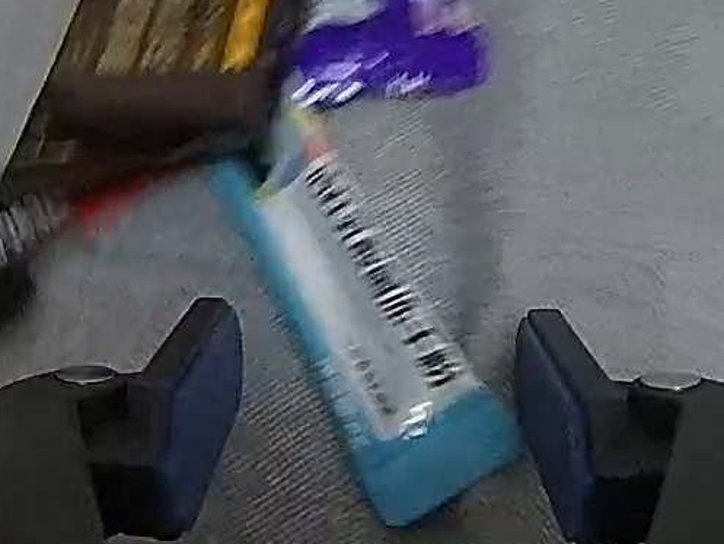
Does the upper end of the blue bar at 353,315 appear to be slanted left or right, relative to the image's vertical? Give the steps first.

Ends: upper 247,128; lower 461,499
Result: Left

